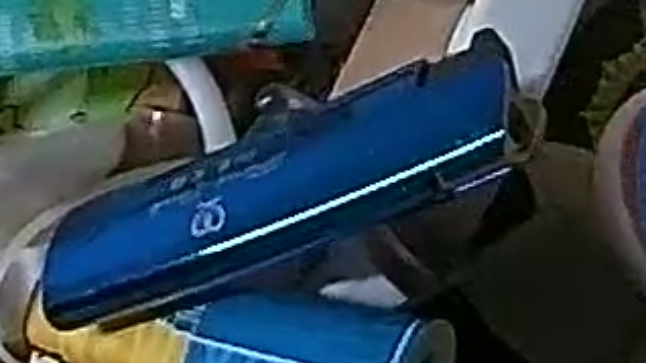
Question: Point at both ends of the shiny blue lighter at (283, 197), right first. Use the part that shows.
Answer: (526, 85) and (34, 296)

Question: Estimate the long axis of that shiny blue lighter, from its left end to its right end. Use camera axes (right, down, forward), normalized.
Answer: [0.81, -0.36, -0.46]

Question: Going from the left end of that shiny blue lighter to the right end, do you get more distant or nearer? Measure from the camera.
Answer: nearer

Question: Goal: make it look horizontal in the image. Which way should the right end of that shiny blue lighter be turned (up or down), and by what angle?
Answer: turn it 23 degrees down

